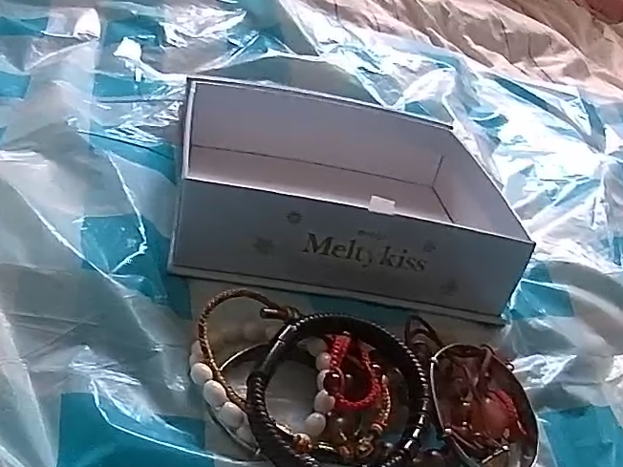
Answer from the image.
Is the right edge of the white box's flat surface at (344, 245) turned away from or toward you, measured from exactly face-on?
away from me
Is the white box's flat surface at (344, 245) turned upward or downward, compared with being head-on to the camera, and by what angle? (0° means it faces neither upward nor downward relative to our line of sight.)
downward by 34 degrees
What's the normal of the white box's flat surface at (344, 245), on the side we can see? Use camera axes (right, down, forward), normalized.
x=0.12, y=0.54, z=-0.83
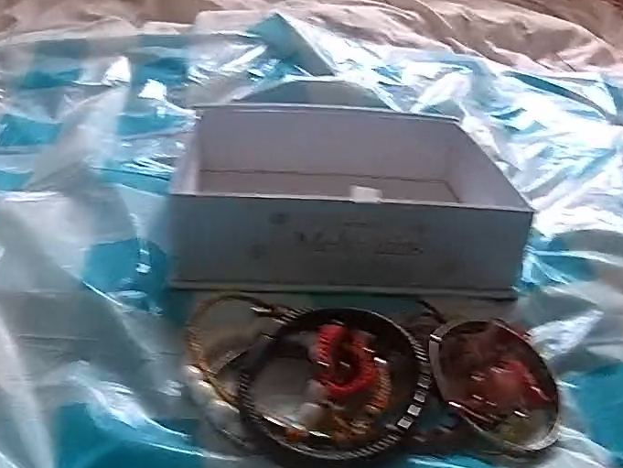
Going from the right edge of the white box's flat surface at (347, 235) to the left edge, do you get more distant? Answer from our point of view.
no
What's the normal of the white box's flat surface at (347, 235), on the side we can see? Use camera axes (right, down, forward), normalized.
x=0.08, y=0.48, z=-0.88
